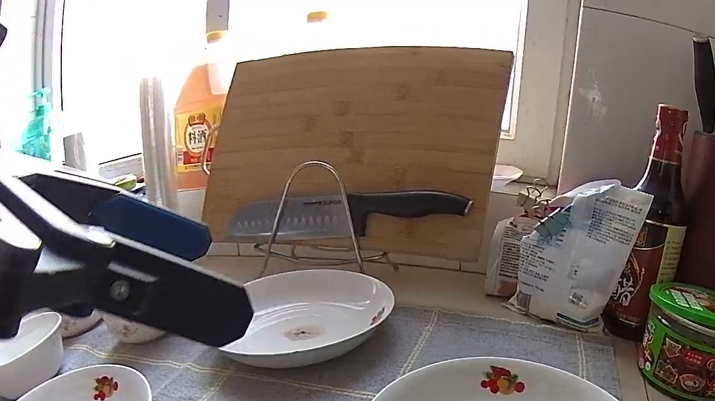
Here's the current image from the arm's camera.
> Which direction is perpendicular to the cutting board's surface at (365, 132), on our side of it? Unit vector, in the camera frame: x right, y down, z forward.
x=-0.35, y=-0.18, z=-0.92
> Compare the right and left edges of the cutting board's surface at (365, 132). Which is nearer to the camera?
Right
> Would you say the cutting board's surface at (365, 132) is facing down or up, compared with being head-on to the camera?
Up
